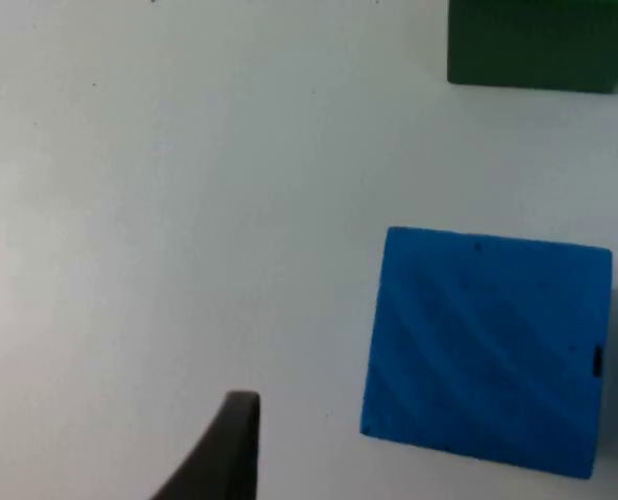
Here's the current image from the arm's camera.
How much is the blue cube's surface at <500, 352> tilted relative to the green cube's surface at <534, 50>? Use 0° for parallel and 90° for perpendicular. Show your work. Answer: Normal (right, down, forward): [-0.22, -0.23, -0.95]
Other normal: [-0.22, 0.94, -0.26]
Result: 86°
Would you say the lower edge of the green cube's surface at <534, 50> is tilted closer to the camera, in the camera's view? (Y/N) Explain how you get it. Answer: Normal (right, down, forward): [-0.22, 0.94, -0.26]
Result: N
